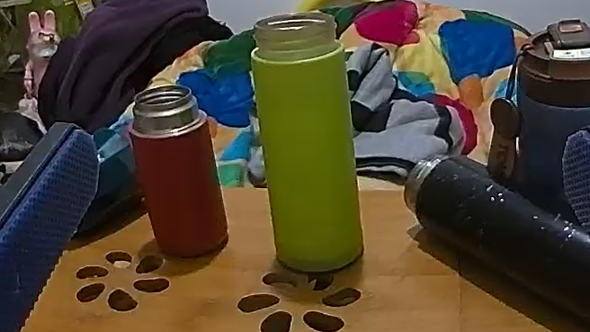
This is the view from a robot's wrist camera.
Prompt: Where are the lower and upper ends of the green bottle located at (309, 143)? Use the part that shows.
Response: (327, 271) and (292, 14)

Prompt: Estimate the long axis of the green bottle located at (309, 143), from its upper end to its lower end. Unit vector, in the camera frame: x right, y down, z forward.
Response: [0.13, 0.89, 0.43]

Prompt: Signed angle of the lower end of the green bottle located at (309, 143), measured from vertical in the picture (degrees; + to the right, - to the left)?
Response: 8

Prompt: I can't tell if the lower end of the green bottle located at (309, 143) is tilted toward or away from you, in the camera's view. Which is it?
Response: Away.

